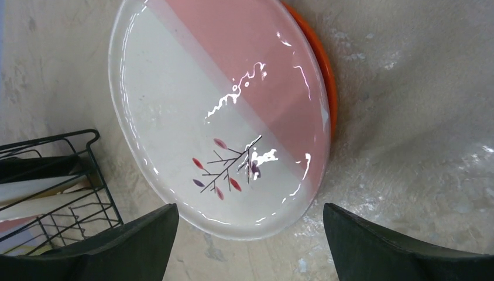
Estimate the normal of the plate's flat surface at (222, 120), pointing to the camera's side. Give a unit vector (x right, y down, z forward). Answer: [-0.56, 0.32, -0.76]
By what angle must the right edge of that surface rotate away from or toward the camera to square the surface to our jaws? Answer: Turn it away from the camera by 34°
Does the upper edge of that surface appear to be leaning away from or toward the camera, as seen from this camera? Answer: Toward
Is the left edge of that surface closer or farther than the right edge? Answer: Farther
